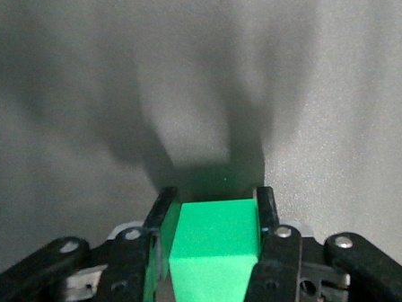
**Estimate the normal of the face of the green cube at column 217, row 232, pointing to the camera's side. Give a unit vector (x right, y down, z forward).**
[-0.11, -0.83, -0.55]

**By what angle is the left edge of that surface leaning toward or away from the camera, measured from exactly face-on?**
away from the camera by 7 deg

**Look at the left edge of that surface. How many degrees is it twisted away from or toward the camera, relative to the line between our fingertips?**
away from the camera by 2 deg

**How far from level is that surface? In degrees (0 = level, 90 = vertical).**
85 deg

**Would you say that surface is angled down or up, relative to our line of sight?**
up

